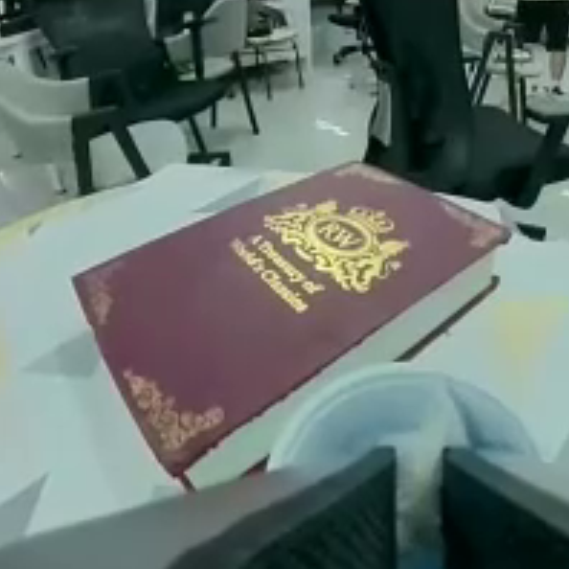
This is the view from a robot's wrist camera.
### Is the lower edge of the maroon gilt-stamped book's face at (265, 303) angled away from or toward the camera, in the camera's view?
Toward.

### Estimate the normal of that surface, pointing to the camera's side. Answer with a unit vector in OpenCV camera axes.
[-0.13, -0.74, -0.65]

